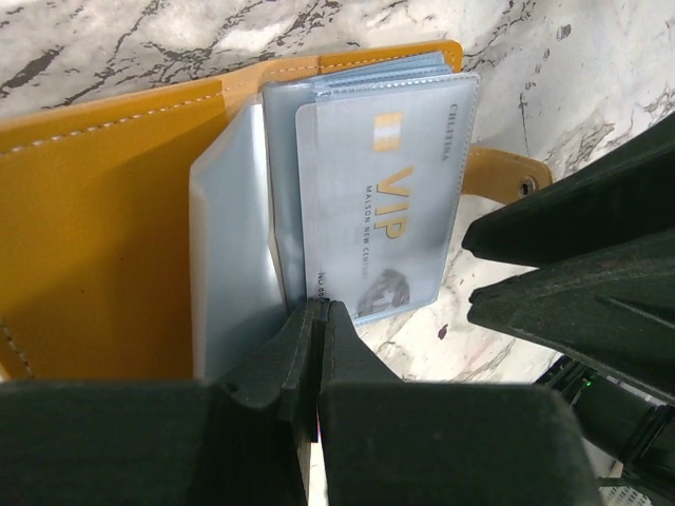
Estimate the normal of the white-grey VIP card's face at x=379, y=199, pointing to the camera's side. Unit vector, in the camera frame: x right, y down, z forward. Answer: x=0.35, y=0.56, z=-0.75
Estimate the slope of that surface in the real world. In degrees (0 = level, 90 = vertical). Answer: 17 deg
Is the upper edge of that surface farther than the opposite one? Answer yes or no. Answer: No
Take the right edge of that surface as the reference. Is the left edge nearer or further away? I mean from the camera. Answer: Nearer
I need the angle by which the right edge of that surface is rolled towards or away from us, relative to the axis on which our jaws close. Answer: Away by 21 deg
